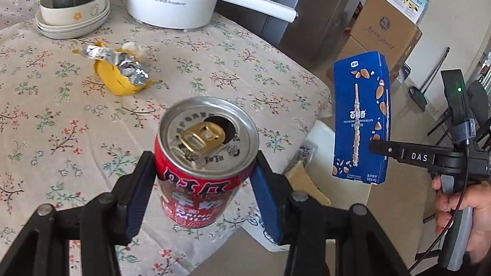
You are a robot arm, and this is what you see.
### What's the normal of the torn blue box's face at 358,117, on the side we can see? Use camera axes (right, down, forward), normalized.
(-0.82, -0.01, -0.58)

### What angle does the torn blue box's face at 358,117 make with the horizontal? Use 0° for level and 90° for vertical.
82°

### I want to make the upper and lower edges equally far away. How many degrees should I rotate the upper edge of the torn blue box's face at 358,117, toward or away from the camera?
Turn it 2° toward the camera

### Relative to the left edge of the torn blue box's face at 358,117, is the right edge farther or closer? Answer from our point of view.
Closer

